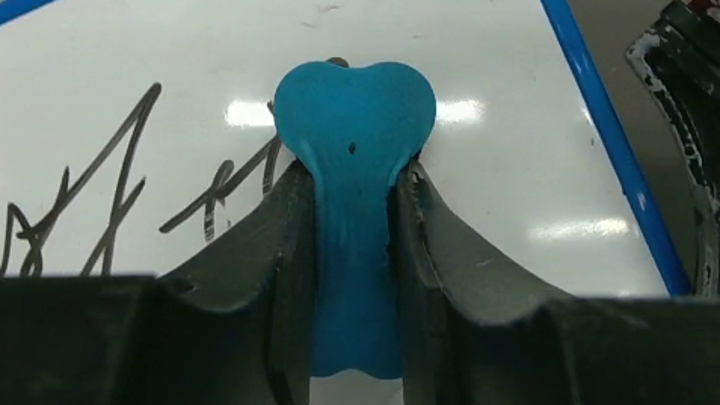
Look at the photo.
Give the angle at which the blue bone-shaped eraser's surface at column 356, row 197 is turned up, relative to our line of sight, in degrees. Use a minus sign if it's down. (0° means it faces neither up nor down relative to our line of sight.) 5
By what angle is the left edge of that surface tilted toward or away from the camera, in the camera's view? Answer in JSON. {"direction": "away", "degrees": 2}
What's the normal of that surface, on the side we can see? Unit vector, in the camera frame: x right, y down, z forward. x=-0.03, y=-0.07, z=-1.00
